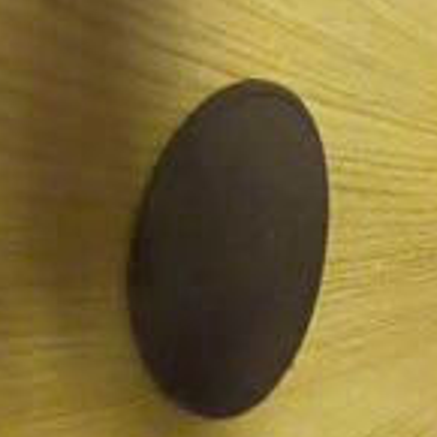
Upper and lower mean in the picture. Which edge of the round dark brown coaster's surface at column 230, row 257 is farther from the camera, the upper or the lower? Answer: the lower edge
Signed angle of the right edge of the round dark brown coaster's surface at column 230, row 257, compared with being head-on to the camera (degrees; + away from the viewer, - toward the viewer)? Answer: 54
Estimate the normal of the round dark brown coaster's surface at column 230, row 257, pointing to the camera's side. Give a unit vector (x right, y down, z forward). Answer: x=0.79, y=0.15, z=-0.60
